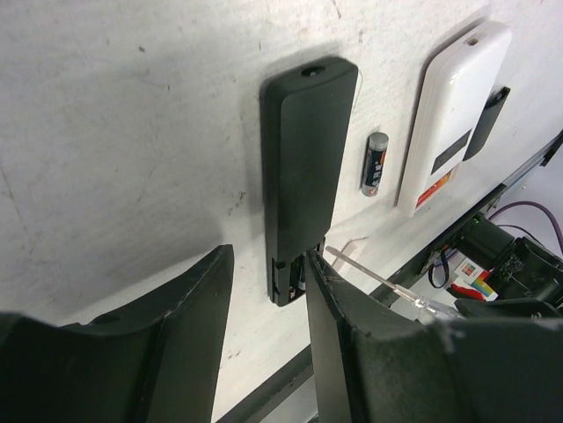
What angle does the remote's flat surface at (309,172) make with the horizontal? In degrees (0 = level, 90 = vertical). 1 deg.
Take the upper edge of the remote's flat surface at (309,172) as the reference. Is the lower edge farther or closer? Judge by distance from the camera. Farther.
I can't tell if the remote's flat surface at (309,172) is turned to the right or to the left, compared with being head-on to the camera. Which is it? To the right.
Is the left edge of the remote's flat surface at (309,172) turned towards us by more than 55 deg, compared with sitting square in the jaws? No.
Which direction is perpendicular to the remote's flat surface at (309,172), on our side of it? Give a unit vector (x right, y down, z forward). (0.64, 0.58, -0.51)
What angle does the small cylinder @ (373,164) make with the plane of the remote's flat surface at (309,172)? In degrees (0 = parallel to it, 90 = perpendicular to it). 0 deg.
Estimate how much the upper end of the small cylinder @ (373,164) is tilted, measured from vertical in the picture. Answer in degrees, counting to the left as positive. -11
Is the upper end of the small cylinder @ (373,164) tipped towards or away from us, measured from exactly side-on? Towards us.
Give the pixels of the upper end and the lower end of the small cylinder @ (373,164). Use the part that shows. (380,131) and (368,196)
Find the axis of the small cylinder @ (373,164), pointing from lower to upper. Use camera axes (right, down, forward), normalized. (-0.08, -0.61, -0.79)
